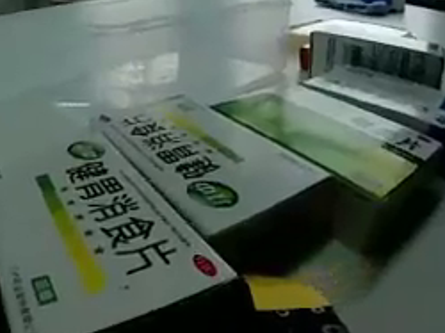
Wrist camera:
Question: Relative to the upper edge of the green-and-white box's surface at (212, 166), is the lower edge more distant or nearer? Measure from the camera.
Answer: nearer

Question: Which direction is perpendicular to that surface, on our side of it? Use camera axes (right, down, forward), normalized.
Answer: [0.05, -0.86, -0.51]

